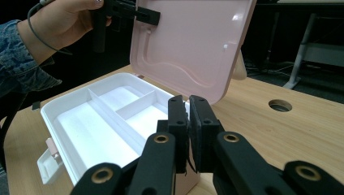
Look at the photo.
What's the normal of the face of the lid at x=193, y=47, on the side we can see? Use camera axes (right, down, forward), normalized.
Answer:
(-0.70, 0.10, -0.71)
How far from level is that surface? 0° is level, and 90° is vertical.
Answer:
68 deg
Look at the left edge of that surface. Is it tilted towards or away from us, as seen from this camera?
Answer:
away
